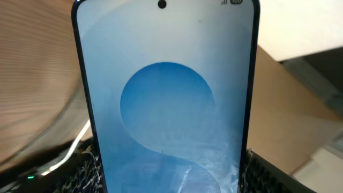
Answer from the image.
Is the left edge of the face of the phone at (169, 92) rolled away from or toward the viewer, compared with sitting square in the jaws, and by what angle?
1 deg away
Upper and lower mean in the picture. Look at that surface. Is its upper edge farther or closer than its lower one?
Closer
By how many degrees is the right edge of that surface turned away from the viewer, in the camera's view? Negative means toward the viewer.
-3
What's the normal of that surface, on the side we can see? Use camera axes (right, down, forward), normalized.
x=-0.03, y=0.31, z=-0.95
